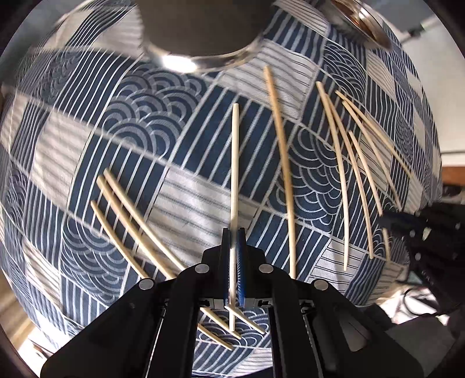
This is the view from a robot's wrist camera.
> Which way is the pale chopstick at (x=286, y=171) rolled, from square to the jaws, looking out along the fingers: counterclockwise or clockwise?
counterclockwise
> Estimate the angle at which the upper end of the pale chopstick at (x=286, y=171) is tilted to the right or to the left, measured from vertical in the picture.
to the left by 7 deg
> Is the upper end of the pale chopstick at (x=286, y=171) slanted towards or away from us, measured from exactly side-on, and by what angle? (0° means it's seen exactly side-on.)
towards us by 2 deg
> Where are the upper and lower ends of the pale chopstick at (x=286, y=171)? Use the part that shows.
(x=265, y=65) and (x=292, y=279)
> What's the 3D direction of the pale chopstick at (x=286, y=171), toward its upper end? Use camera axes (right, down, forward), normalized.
(-0.14, -0.99, -0.08)
